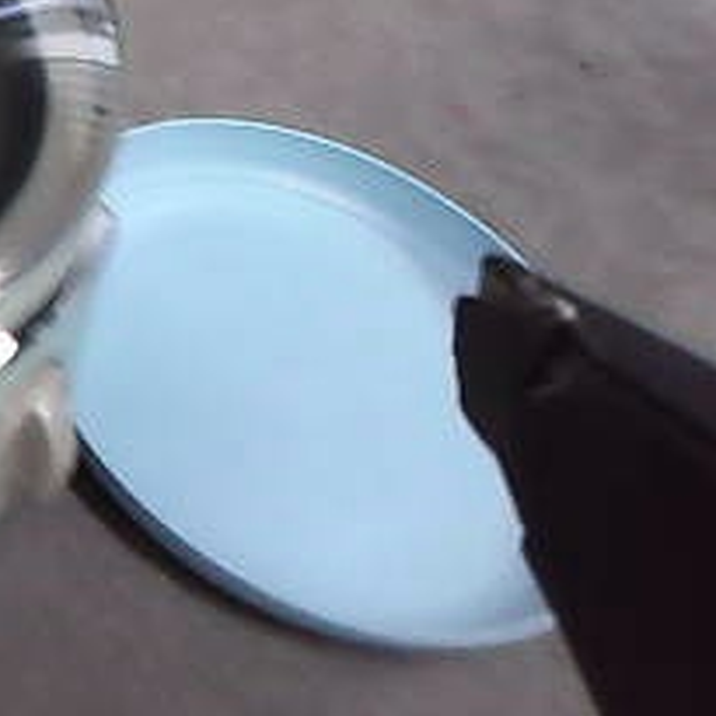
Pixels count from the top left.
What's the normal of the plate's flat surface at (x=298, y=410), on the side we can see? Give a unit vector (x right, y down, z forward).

(0.39, -0.62, -0.68)

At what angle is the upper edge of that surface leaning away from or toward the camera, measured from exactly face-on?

40° away.

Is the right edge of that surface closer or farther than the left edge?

Farther.

